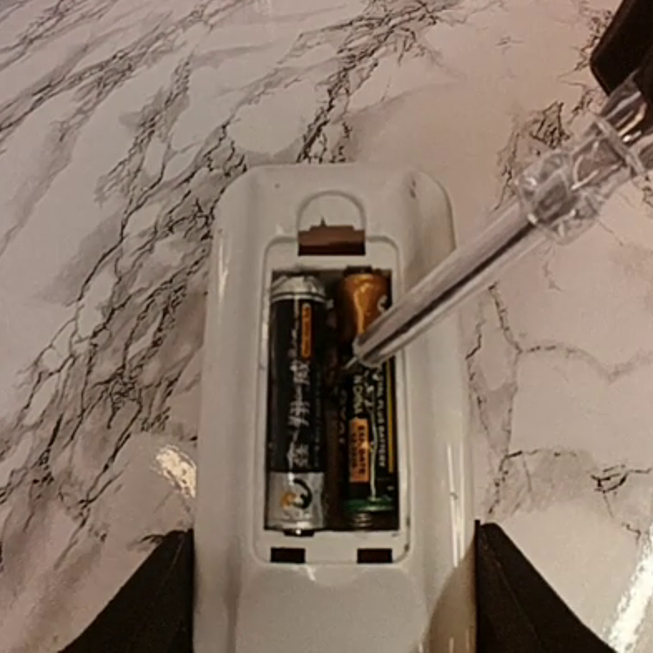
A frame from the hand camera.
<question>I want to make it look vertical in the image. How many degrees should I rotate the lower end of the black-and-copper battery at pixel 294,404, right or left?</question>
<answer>Turn it right by 1°.</answer>
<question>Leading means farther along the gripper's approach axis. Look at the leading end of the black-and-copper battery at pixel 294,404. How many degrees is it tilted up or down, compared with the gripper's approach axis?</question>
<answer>Up by 42°.</answer>
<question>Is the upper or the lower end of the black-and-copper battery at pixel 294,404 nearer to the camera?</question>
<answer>The lower end.</answer>
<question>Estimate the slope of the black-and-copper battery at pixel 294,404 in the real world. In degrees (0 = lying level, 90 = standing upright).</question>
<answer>12°.</answer>
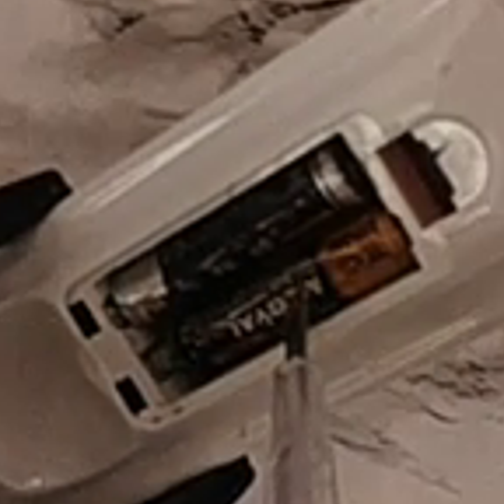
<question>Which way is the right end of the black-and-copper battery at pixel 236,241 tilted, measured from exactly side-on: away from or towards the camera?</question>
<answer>Towards the camera.</answer>
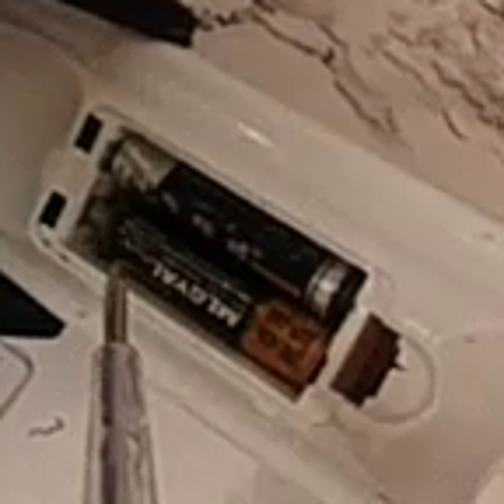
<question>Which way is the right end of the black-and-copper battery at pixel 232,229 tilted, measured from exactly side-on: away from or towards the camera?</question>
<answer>Towards the camera.</answer>
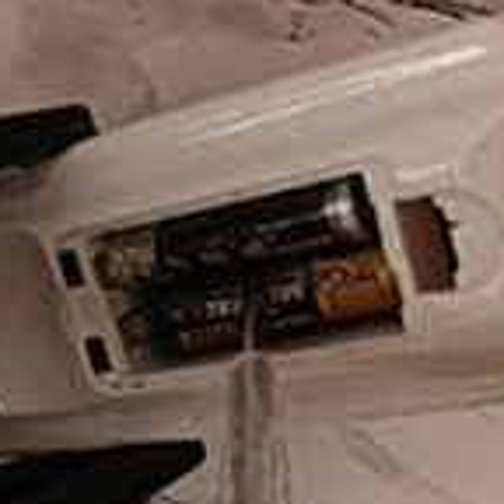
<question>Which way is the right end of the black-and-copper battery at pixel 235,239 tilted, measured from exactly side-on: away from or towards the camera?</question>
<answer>Towards the camera.</answer>
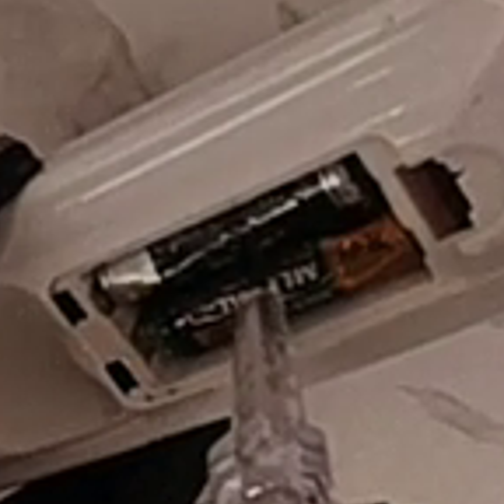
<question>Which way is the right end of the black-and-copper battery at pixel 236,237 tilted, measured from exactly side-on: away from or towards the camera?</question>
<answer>Towards the camera.</answer>
